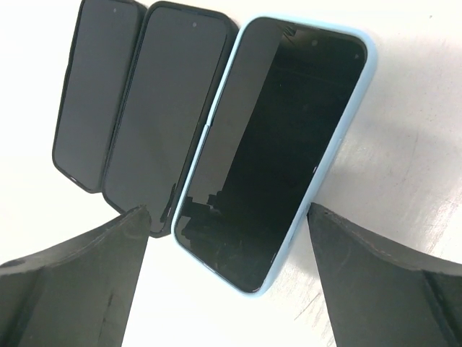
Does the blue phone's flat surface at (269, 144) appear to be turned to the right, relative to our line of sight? No
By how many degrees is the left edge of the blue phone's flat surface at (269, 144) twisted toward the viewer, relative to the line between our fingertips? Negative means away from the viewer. -31
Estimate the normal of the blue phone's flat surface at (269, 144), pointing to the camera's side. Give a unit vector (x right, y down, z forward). [-0.52, 0.02, -0.85]
